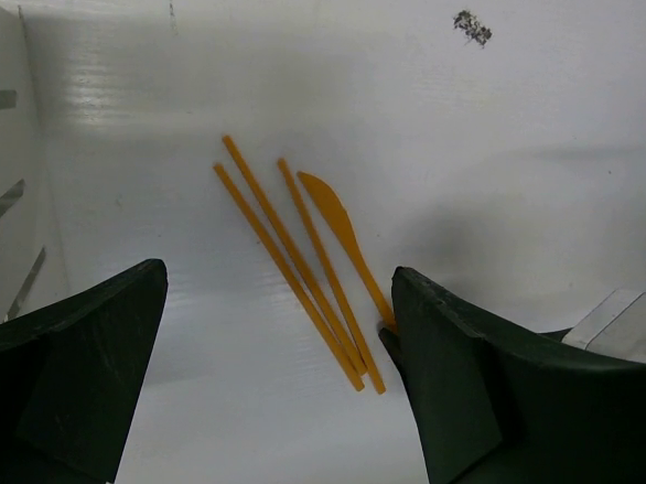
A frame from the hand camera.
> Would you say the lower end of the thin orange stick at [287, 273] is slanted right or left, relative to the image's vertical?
right
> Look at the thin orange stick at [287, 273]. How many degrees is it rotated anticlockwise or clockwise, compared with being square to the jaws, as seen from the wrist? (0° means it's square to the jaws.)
30° anticlockwise
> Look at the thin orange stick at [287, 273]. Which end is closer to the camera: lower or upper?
the upper end
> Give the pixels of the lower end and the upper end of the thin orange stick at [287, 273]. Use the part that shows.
[361, 388] and [216, 163]
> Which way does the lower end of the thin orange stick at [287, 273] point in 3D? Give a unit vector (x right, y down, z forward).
[0.44, 0.76, 0.48]
